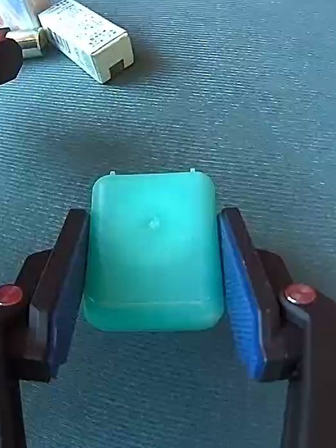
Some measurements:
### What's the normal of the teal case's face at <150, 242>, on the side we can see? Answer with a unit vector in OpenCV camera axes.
(-0.06, -0.39, -0.92)

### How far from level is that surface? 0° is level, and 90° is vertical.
3 deg.

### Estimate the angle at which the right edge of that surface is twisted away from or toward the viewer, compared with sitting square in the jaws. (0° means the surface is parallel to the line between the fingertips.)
Toward the viewer by 6 deg.

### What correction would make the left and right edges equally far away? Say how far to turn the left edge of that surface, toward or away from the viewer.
Turn it toward the viewer by 6 deg.

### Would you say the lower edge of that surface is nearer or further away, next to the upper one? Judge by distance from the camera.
Nearer.

